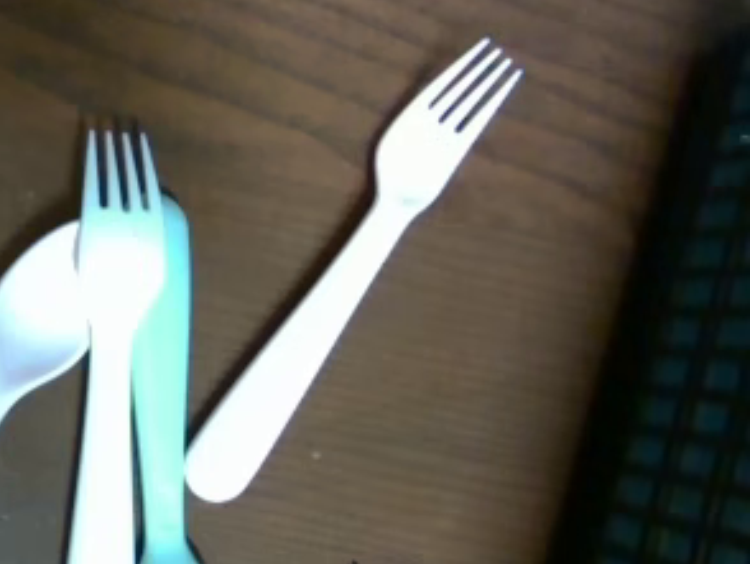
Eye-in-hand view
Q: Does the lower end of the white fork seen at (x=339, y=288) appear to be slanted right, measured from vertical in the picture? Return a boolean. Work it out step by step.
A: Ends: lower (x=200, y=497); upper (x=498, y=44)
Result: false
